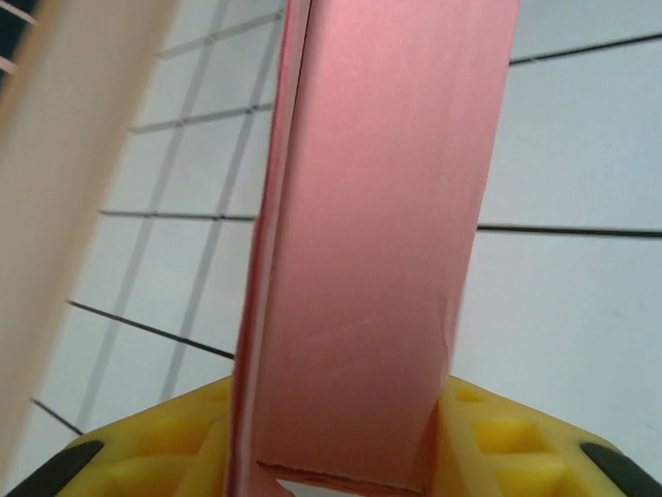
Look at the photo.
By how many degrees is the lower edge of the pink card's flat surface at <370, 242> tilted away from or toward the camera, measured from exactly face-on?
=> 1° toward
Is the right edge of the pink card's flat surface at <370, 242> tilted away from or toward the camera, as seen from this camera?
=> away
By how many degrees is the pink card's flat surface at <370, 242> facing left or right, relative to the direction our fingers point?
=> 14° right
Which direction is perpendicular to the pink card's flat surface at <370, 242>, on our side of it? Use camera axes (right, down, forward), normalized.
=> x=0.21, y=-0.01, z=-0.98
